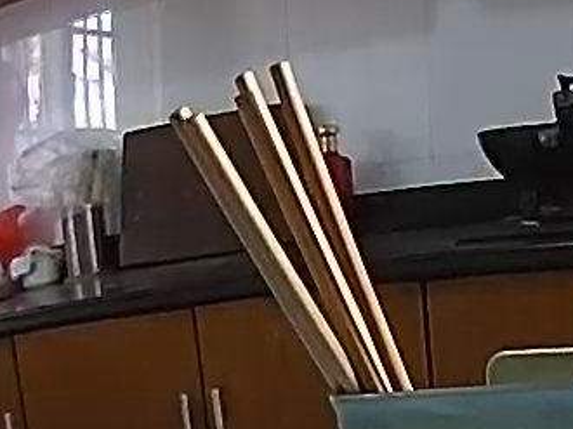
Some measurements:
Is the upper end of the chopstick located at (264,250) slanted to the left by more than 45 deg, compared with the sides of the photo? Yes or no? no
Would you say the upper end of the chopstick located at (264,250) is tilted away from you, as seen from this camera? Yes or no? no
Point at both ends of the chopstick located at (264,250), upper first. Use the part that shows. (180,107) and (352,393)
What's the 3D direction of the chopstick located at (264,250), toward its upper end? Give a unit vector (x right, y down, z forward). x=-0.50, y=-0.83, z=-0.26
